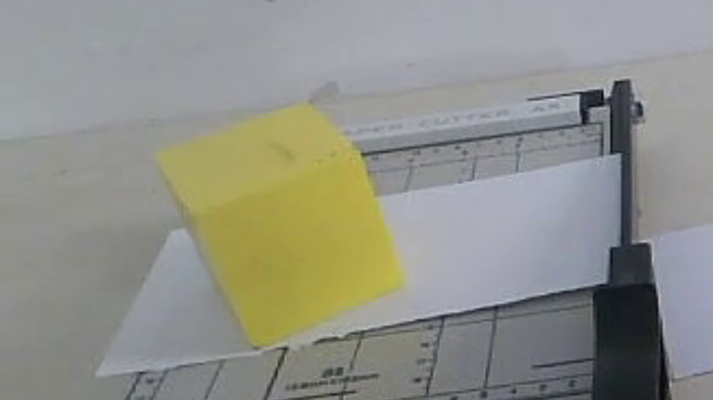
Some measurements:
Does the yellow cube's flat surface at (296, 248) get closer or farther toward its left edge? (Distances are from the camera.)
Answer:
Closer.
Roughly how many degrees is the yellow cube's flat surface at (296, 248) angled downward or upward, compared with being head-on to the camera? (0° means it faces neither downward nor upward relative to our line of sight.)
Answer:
Down by 23 degrees.
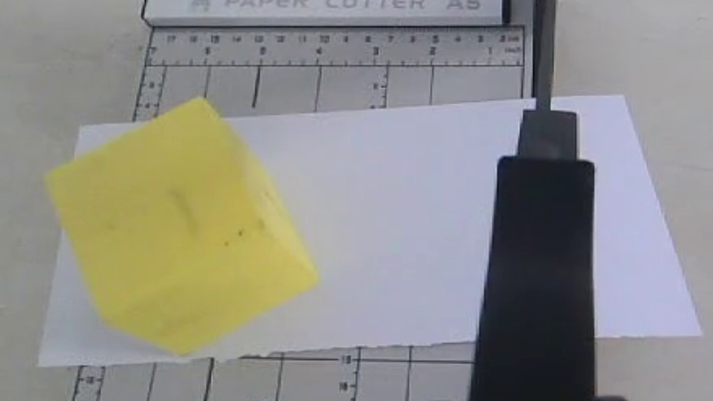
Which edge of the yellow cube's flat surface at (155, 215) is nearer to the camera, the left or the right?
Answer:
Right.
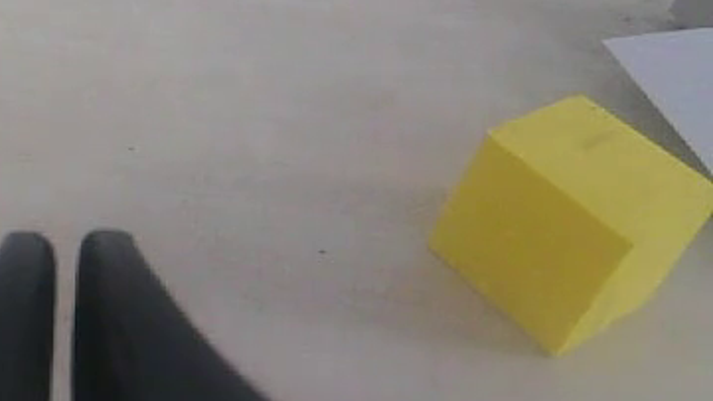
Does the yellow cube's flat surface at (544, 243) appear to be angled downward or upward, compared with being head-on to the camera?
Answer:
Down.
